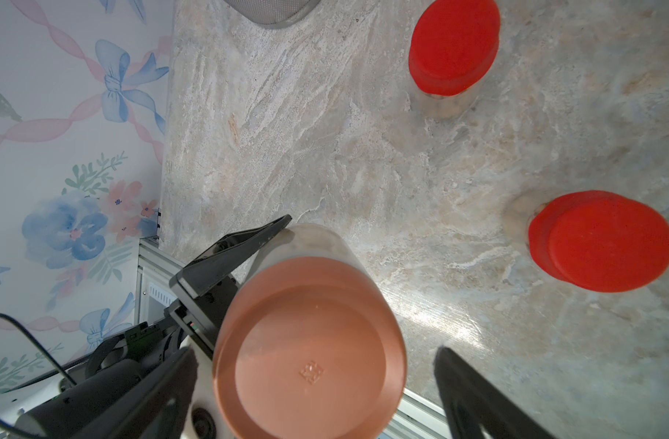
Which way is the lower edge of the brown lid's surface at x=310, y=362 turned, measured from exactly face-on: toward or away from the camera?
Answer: away
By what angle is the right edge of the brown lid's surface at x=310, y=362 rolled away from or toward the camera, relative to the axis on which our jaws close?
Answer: 4 deg away
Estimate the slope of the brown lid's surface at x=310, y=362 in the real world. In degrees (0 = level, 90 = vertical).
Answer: 29 deg
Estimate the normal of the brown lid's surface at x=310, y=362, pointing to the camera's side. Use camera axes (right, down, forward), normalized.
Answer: x=0.13, y=0.14, z=-0.98
